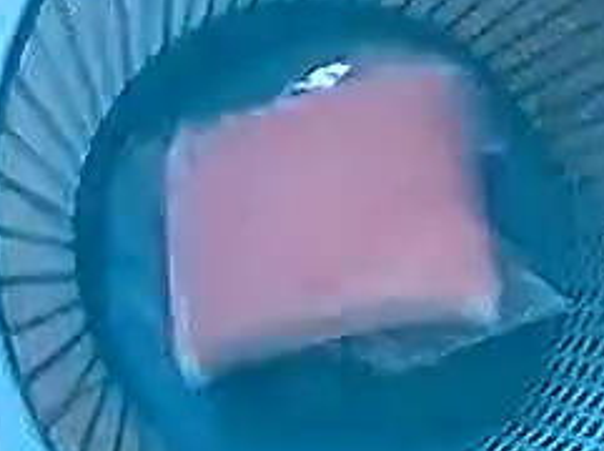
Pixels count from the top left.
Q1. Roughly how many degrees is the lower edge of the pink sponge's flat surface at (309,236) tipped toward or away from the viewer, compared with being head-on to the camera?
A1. 7 deg toward

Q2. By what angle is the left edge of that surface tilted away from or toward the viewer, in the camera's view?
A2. 1 deg away

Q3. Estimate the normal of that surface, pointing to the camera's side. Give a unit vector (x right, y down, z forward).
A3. [-0.02, -0.12, -0.99]

